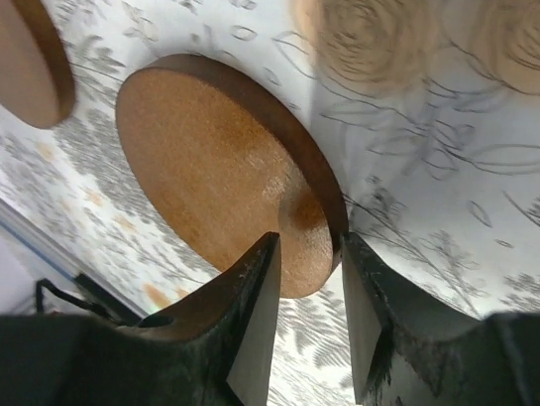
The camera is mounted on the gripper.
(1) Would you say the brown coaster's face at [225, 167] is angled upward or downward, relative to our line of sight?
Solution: Down.
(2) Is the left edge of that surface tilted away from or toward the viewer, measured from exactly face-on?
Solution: Away.
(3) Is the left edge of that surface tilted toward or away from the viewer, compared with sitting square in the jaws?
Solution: Away.
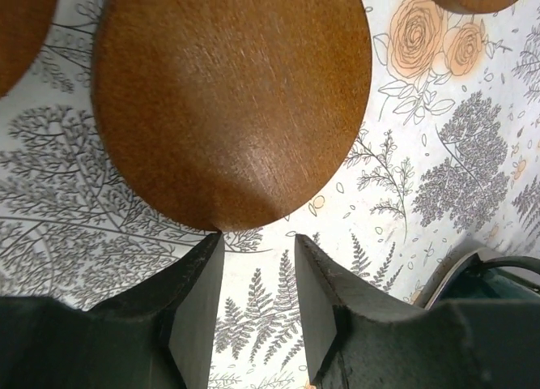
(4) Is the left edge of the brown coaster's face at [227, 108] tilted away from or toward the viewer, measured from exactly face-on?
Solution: Toward.
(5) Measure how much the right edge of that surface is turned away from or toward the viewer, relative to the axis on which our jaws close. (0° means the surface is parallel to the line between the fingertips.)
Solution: Away by 28°.
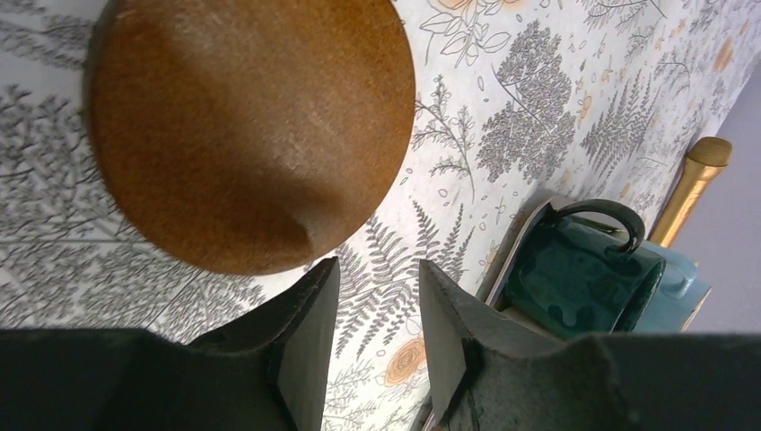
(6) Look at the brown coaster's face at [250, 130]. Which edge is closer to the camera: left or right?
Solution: Left.
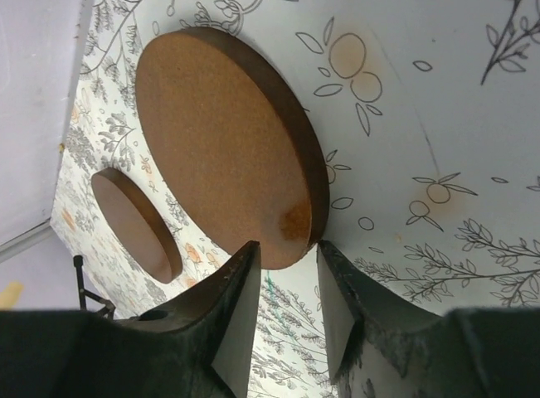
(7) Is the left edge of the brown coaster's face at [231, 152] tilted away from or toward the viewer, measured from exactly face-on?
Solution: Away.
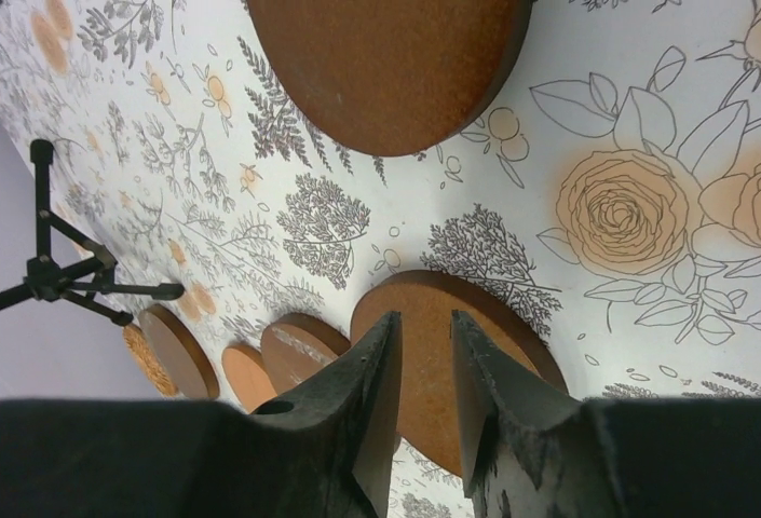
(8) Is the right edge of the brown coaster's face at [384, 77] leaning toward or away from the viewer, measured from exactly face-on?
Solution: Toward.
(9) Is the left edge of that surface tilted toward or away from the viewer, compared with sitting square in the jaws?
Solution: Away.
